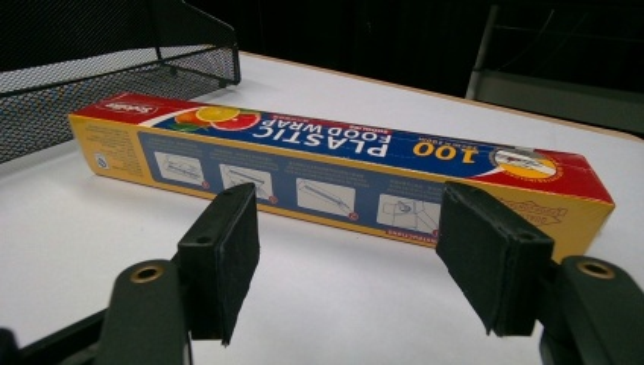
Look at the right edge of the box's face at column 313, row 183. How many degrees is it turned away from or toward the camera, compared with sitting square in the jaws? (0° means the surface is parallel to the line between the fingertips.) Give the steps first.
Normal (right, down, forward): (-0.29, 0.55, -0.78)
Line between the fingertips: (1.00, 0.01, 0.01)
Result: toward the camera by 17°

